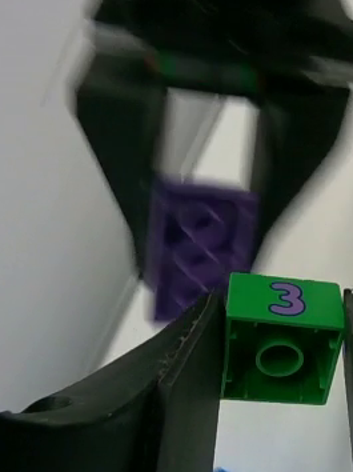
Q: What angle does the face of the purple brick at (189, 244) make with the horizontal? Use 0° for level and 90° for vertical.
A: 75°
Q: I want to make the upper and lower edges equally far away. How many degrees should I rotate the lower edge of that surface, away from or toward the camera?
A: Turn it toward the camera by 27°
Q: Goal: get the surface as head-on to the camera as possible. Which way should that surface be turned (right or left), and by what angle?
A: Turn it left by 4°
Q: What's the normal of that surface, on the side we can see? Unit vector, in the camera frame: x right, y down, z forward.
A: (0.03, 0.44, -0.90)
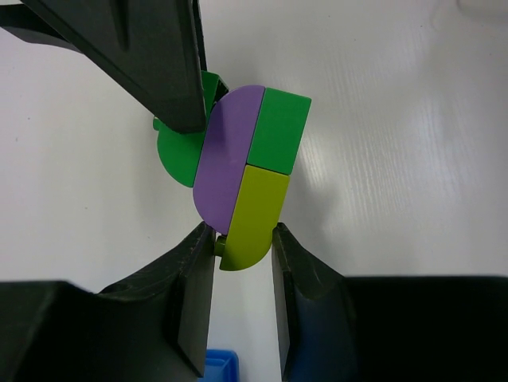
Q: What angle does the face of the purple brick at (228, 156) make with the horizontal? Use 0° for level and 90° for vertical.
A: 17°
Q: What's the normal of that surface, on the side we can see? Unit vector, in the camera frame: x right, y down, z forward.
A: (-0.05, 0.09, -1.00)
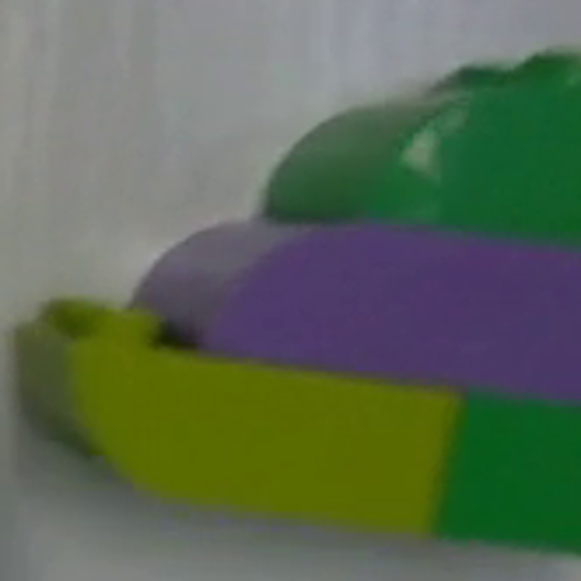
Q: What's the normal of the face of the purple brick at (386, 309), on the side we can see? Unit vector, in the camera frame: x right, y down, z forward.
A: (0.38, 0.05, -0.92)
